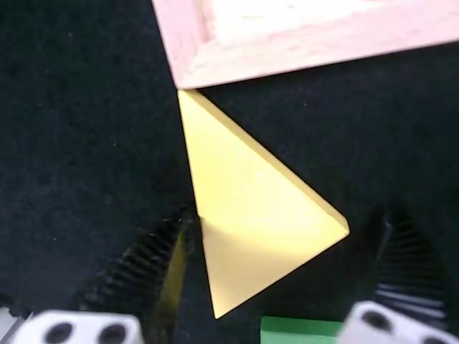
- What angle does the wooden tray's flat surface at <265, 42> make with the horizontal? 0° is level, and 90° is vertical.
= 3°.
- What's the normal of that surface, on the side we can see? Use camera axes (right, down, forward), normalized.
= (-0.13, 0.45, -0.88)
